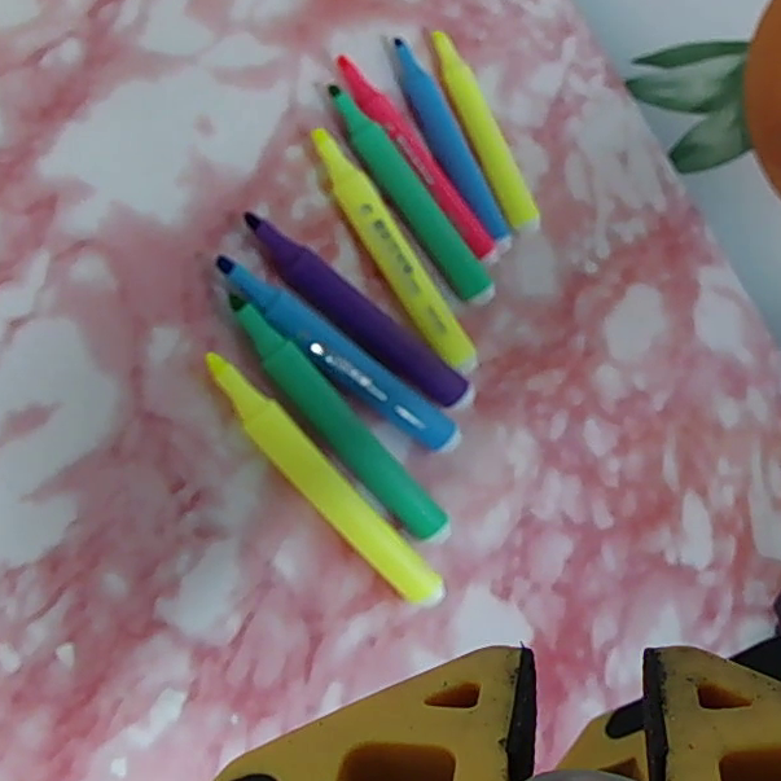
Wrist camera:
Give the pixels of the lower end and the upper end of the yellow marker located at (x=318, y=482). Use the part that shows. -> (x=437, y=603) and (x=206, y=355)
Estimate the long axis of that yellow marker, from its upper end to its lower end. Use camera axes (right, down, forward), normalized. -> (0.64, 0.74, 0.23)
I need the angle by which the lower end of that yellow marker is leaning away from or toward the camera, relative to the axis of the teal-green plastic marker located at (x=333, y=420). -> 0°
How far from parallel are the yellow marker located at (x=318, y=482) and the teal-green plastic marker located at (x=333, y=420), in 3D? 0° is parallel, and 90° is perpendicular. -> 0°
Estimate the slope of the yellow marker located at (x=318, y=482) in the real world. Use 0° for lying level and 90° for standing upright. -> 2°
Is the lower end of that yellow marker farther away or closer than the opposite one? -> farther away
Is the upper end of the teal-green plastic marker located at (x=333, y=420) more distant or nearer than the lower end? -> nearer
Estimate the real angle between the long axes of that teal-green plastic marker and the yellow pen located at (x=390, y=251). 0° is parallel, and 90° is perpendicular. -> 10°
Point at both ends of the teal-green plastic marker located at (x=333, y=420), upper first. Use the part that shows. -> (x=229, y=298) and (x=442, y=538)
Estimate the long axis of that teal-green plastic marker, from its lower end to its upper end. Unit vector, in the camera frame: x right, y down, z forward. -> (-0.64, -0.73, -0.23)
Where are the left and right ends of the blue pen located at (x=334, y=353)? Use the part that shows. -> (x=218, y=257) and (x=454, y=445)
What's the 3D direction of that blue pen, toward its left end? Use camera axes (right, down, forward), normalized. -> (-0.72, -0.55, -0.42)
